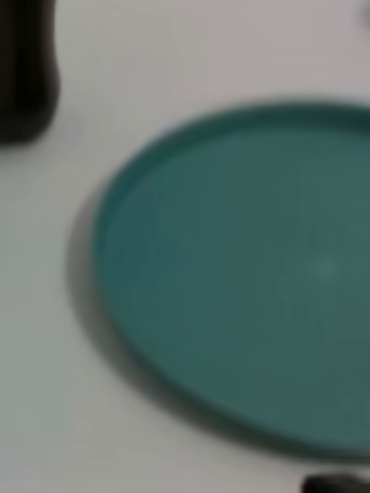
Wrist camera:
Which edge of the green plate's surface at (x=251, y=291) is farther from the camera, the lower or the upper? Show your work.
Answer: Normal (right, down, forward): [0.10, -0.73, -0.67]
Result: upper
